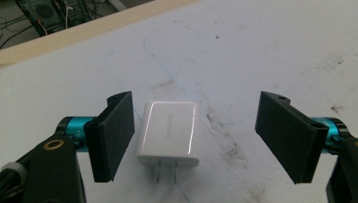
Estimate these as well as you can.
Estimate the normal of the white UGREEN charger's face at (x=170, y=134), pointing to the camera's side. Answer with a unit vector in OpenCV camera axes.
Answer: x=0.00, y=-0.59, z=-0.81
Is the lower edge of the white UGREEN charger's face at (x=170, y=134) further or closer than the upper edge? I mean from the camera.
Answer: Closer.
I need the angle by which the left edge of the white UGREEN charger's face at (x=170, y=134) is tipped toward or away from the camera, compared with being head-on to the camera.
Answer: 3 degrees away.
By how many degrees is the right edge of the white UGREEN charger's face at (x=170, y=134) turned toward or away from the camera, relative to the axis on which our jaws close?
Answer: 0 degrees.
